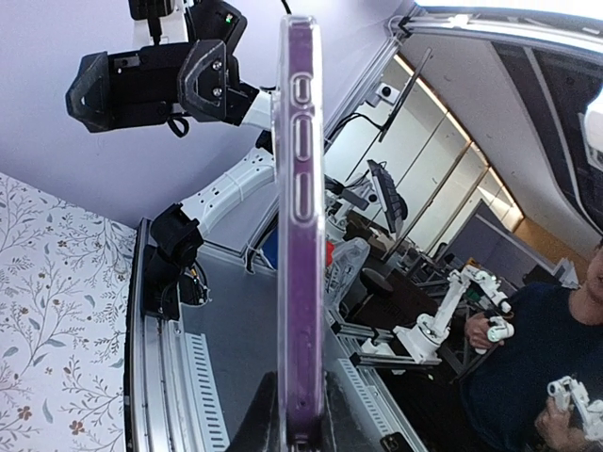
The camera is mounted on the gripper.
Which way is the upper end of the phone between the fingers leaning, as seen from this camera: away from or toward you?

away

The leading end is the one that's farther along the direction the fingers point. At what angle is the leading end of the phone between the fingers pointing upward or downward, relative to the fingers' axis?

57° up

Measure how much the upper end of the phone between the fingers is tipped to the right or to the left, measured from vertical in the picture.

1° left

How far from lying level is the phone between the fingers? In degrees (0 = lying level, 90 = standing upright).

48°

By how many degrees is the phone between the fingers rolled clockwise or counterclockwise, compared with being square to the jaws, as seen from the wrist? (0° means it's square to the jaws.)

1° CCW

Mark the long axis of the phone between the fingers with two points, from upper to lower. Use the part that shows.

(297,16) and (304,450)

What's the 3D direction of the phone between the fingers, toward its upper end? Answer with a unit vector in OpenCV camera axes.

x=-0.02, y=-0.99, z=0.12

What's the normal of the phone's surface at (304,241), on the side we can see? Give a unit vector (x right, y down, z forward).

x=0.05, y=-0.12, z=-0.99

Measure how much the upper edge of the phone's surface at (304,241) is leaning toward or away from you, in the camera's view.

4° away

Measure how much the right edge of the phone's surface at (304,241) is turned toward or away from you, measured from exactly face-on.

4° away

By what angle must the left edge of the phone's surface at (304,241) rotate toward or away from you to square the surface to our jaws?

turn it 3° away from me

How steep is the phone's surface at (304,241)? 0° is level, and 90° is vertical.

68°

